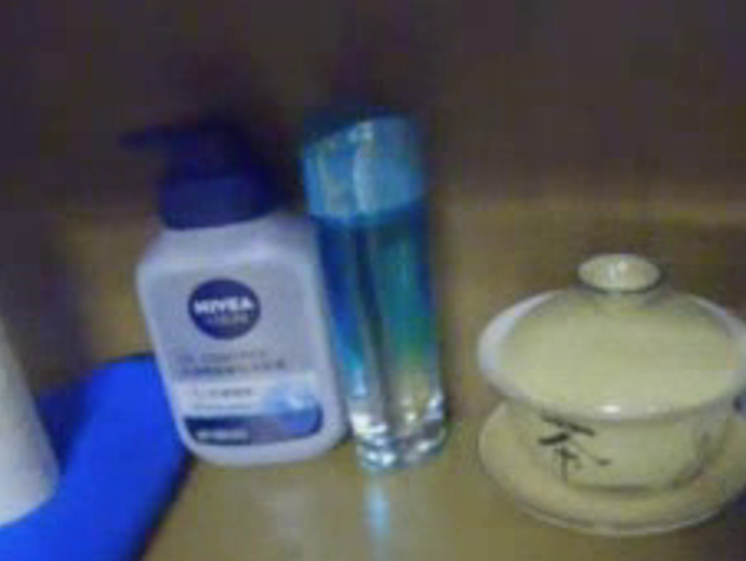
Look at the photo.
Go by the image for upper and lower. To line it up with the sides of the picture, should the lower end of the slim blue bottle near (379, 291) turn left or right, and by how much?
turn it 8° left

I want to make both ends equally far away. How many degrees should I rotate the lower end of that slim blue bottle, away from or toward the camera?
turn it 31° toward the camera

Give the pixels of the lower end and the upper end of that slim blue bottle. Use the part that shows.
(404, 468) and (357, 115)

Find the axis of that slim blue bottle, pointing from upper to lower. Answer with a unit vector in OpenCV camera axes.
(0.11, 0.87, 0.49)

